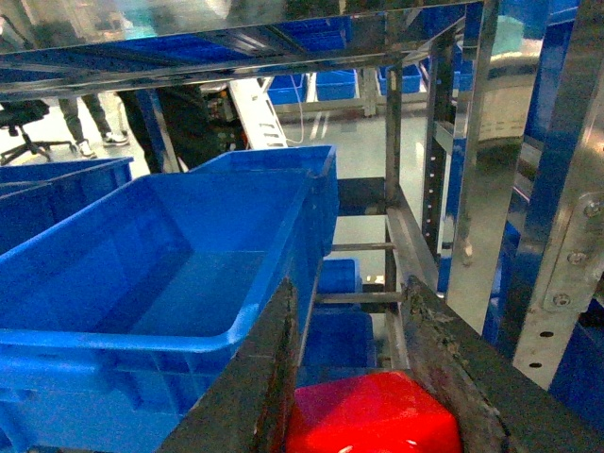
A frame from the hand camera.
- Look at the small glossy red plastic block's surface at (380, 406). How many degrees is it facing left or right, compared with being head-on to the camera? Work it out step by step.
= Normal (right, down, forward): (-0.08, -0.99, -0.10)
Result: Left by 2 degrees
